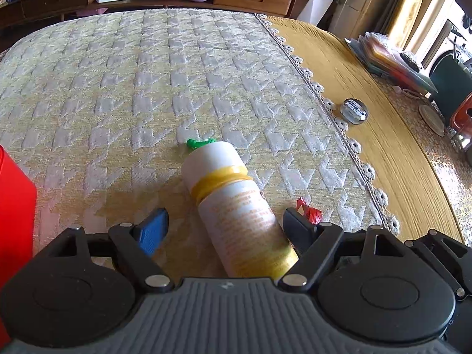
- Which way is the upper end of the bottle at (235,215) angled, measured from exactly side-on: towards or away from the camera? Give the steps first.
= Ends: upper (201,146); lower (271,282)
Axis, lower to upper (right, down, forward): x=-0.44, y=-0.82, z=0.36
Result: Away from the camera
